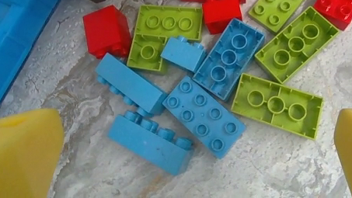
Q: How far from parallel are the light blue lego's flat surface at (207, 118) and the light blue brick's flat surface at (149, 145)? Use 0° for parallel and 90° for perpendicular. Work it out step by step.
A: Normal (right, down, forward): x=-0.25, y=-0.12, z=-0.96
Other normal: x=-0.27, y=-0.10, z=-0.96
Result: 1 deg.
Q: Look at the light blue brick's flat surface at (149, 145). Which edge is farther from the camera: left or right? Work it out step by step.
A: Normal (right, down, forward): x=-0.27, y=-0.10, z=-0.96
Result: Left.
